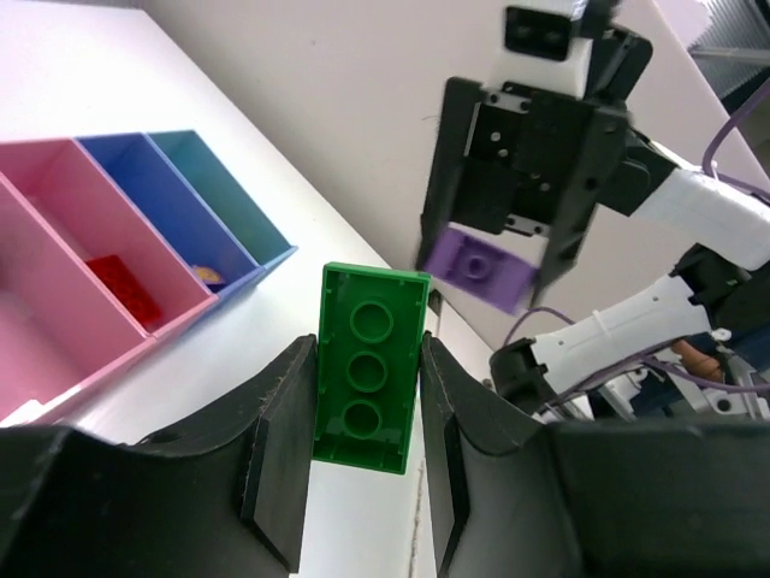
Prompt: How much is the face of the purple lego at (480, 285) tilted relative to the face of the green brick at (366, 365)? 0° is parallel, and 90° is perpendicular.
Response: 14°.

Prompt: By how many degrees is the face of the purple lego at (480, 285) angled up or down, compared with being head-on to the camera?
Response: 5° down.

